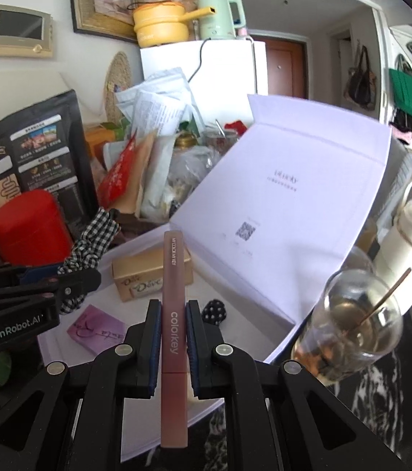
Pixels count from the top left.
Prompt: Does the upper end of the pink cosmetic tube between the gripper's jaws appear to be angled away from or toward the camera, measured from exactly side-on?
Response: Away.

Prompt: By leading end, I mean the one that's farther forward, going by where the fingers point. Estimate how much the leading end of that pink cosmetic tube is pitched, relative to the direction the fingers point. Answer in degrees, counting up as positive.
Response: 32

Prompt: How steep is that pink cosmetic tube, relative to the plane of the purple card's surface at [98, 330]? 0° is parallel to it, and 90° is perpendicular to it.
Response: 4 deg.

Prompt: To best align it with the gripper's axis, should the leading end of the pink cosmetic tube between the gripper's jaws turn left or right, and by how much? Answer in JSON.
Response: {"turn": "right", "degrees": 1}

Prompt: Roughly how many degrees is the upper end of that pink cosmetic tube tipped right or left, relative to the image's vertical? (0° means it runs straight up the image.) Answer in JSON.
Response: {"direction": "left", "degrees": 1}

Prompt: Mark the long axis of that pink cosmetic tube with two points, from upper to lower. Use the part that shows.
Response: [173, 230] and [176, 449]

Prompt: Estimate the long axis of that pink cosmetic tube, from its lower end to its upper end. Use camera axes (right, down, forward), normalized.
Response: x=-0.11, y=-0.69, z=0.71

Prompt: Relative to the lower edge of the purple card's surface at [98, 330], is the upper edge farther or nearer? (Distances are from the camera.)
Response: Farther.

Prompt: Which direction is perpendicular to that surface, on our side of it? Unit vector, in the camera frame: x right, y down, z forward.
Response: x=-0.03, y=-0.76, z=-0.64

